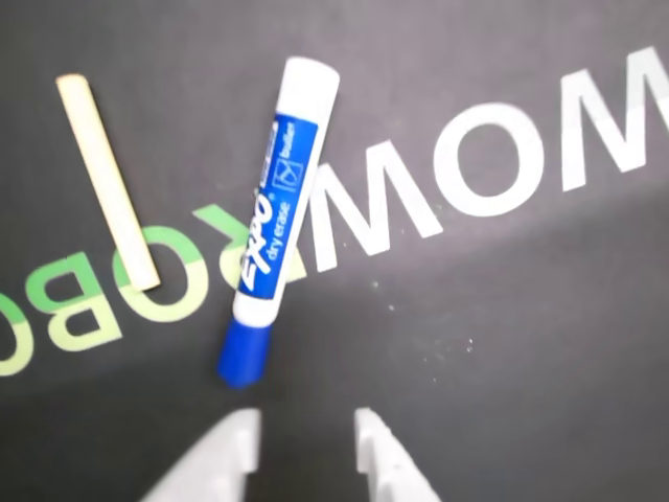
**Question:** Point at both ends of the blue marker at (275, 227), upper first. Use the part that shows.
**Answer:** (314, 61) and (237, 387)

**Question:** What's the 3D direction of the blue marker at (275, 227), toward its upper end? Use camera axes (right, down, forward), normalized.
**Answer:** x=0.26, y=-0.95, z=-0.19

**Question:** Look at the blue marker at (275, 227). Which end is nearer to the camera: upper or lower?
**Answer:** upper

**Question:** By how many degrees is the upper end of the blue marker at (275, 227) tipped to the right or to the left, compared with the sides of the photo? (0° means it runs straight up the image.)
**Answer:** 13 degrees right

